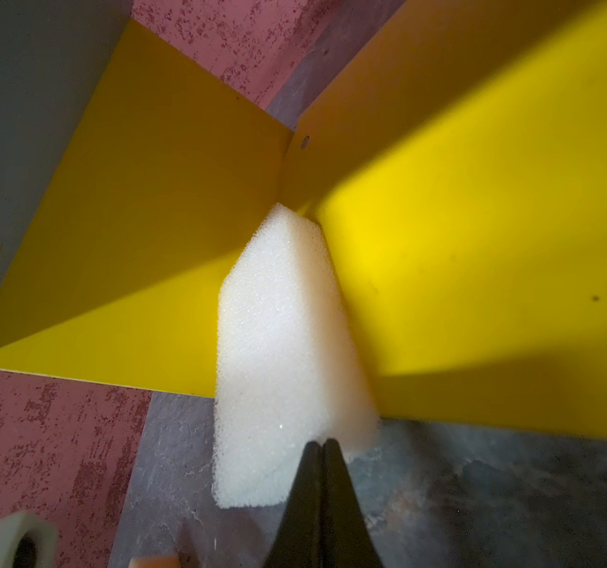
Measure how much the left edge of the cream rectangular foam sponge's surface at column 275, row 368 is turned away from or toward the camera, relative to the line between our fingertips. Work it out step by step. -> Normal (right, down, forward): x=-0.77, y=-0.30, z=-0.57
Line between the fingertips: x=1.00, y=0.00, z=-0.03
Result: 48 deg away
